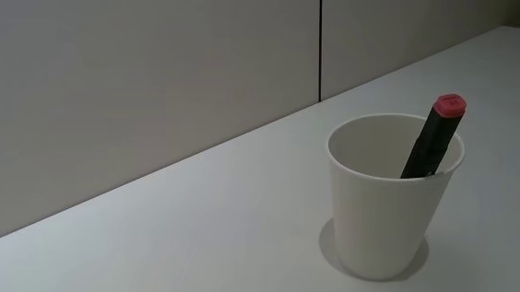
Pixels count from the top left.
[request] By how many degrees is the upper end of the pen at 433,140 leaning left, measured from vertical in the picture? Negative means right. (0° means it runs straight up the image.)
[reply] -24
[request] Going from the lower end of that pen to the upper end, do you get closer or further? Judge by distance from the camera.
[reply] Closer.
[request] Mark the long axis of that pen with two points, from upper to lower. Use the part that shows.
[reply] 454,94 and 414,182
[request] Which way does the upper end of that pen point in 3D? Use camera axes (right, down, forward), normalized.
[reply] [-0.03, -0.75, -0.66]
